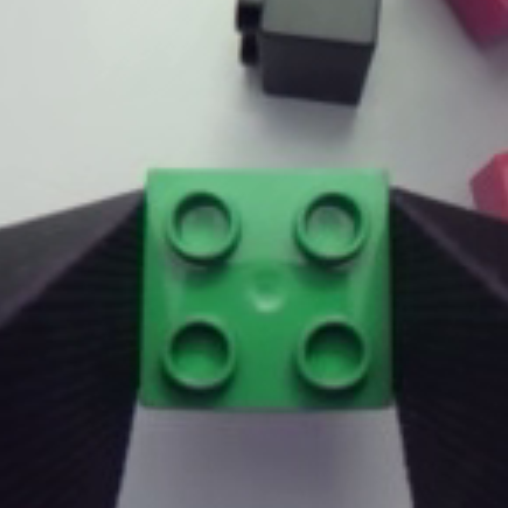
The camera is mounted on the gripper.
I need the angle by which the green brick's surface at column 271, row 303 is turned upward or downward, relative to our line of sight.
1° up
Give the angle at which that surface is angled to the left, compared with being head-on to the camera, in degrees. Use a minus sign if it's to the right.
0
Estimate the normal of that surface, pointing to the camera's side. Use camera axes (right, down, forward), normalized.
x=-0.02, y=-0.08, z=-1.00
